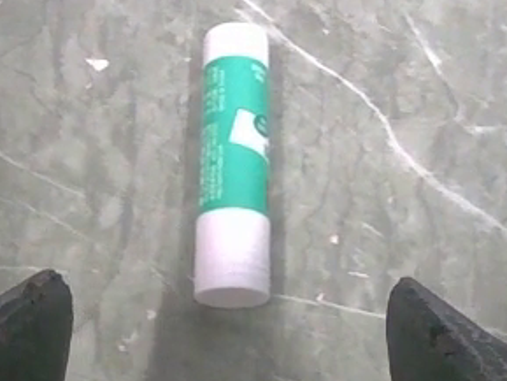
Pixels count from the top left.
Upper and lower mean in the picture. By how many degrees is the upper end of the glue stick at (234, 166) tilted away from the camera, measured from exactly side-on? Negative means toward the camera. 25
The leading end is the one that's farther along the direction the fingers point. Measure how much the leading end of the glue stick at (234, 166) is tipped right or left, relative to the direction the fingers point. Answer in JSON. {"direction": "none", "degrees": 0}
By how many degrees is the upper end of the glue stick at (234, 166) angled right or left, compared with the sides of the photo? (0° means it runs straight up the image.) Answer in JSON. {"direction": "right", "degrees": 1}
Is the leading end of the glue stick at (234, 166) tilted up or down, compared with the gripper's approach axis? up
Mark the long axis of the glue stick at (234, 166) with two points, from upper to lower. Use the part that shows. (236, 23) and (231, 308)
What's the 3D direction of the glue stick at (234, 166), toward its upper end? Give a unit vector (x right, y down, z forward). (0.01, -0.92, 0.38)
